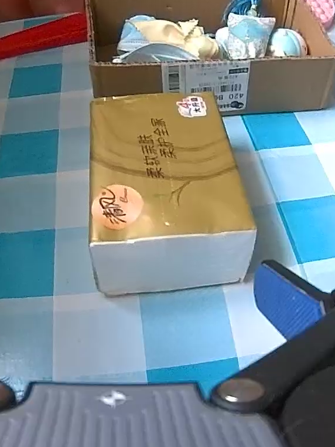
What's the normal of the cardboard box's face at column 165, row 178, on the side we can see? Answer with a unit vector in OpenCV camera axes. (0.02, -0.59, -0.81)
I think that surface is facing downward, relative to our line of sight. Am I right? No
